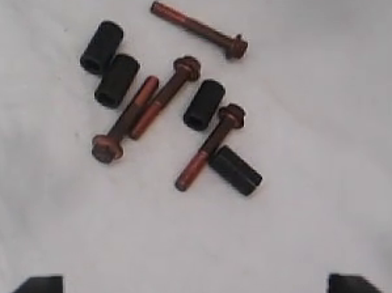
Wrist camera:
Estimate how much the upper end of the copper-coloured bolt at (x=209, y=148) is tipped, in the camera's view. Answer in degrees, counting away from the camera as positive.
27
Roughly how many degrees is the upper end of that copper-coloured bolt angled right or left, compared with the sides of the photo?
36° right
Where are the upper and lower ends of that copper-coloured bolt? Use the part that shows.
(x=240, y=106) and (x=178, y=190)
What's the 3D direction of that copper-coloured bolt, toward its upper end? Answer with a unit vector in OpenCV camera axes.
x=0.54, y=-0.72, z=0.45
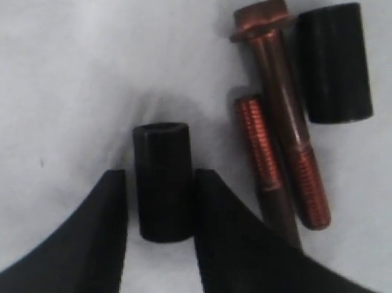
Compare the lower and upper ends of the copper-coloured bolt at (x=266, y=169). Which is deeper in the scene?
lower
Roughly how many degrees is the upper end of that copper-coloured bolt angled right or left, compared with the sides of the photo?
16° left
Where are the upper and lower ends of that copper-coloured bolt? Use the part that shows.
(x=245, y=97) and (x=289, y=250)
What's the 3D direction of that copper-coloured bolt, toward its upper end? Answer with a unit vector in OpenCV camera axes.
x=-0.27, y=-0.94, z=-0.21
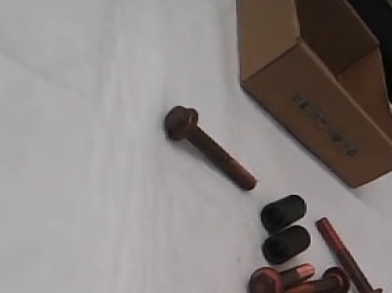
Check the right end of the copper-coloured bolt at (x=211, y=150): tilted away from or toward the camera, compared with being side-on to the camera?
away
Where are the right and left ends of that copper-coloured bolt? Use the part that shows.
(x=253, y=188) and (x=168, y=111)
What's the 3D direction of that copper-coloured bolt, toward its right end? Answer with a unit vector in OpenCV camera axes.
x=0.59, y=0.51, z=0.62
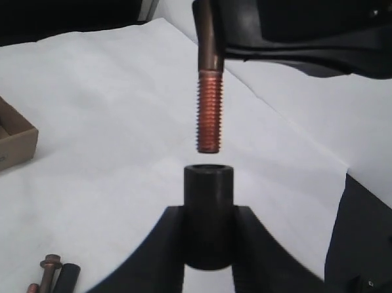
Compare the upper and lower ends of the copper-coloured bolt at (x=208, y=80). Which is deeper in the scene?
upper
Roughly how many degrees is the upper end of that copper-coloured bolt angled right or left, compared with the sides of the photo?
1° left
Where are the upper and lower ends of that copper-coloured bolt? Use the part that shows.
(x=207, y=0) and (x=210, y=153)
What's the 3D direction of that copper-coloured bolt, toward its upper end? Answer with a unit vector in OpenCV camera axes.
x=-0.01, y=-0.99, z=0.16
